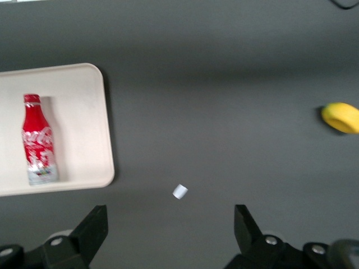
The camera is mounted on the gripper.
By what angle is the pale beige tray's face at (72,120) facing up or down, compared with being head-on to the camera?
0°
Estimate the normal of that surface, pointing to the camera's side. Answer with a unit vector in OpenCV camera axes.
x=-0.04, y=0.05, z=-1.00
